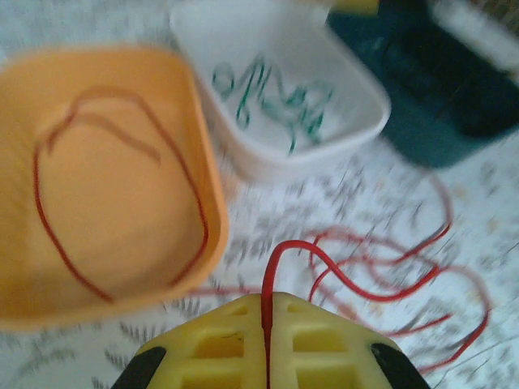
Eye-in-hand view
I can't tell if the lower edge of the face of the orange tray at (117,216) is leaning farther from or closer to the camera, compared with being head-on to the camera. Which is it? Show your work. Normal (right, down, forward): (0.13, -0.50, -0.85)
Result: Closer to the camera.
